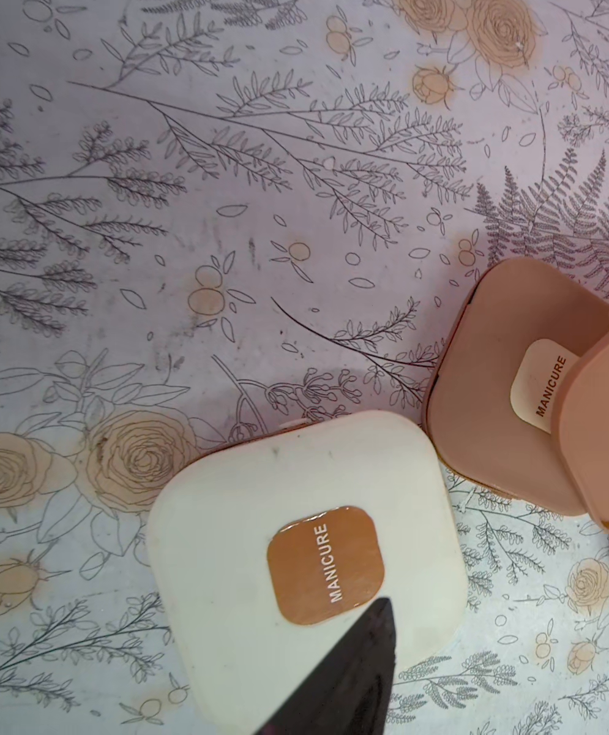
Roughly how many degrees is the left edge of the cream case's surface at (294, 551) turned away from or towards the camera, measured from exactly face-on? away by 8°
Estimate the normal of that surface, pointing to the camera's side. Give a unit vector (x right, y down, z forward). x=-0.14, y=-0.02, z=-0.99
